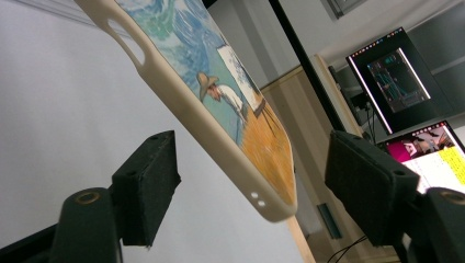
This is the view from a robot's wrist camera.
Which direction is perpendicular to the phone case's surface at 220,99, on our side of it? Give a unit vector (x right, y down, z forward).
x=0.76, y=-0.44, z=-0.48
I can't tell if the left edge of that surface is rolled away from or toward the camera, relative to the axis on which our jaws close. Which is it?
toward
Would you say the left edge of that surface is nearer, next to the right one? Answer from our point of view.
yes
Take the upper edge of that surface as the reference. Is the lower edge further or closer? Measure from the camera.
closer
